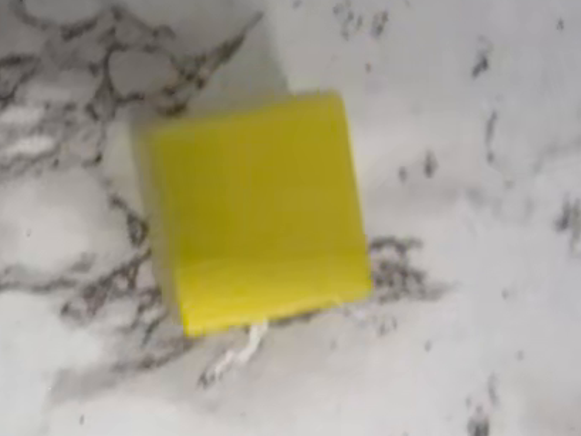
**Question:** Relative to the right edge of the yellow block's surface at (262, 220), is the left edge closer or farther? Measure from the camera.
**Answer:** Closer.

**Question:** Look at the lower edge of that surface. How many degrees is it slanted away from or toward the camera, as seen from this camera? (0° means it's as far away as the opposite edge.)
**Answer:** Away from the camera by 8 degrees.

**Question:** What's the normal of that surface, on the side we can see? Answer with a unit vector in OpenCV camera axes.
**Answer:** x=0.24, y=0.13, z=-0.96

